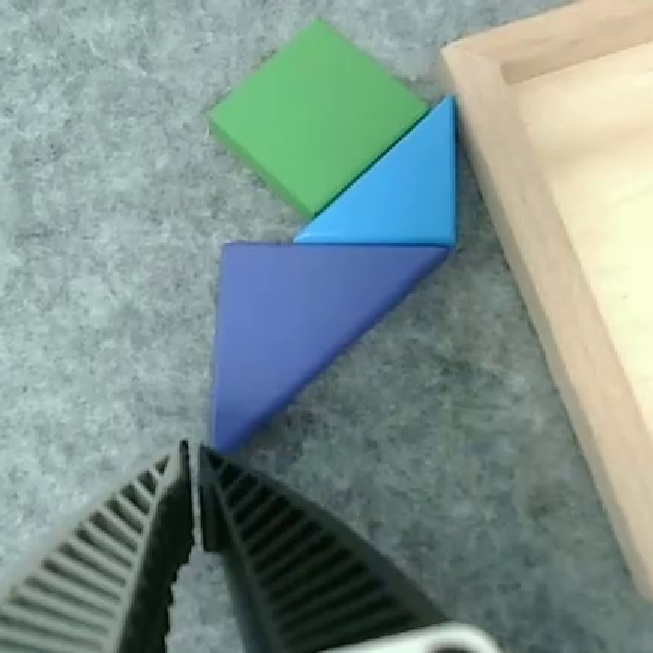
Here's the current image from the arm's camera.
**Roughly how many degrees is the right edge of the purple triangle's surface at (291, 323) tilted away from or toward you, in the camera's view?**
3° toward me

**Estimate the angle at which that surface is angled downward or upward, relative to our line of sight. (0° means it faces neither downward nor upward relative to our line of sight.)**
15° upward

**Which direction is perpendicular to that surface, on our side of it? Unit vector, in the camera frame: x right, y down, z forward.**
(0.00, -0.25, -0.97)

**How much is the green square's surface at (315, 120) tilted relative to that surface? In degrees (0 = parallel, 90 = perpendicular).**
2°

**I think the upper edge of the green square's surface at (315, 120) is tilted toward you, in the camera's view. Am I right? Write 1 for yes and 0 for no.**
0

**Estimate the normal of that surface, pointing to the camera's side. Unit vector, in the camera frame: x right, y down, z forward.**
(-0.02, -0.27, -0.96)

